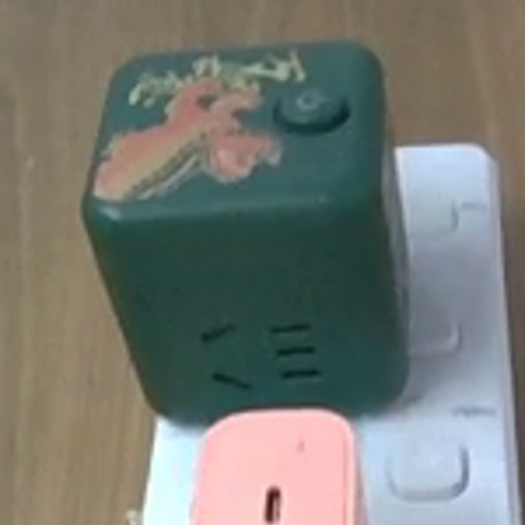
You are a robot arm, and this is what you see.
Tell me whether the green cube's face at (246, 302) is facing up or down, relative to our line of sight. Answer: down
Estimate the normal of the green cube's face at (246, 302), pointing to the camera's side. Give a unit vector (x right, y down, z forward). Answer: x=-0.04, y=0.63, z=-0.78
